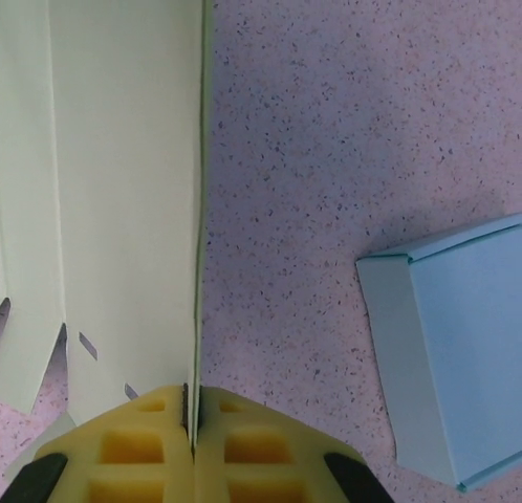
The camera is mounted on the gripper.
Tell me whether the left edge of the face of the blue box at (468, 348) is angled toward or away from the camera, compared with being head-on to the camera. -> Toward.
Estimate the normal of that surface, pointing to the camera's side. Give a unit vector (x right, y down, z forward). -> [0.42, -0.03, -0.91]
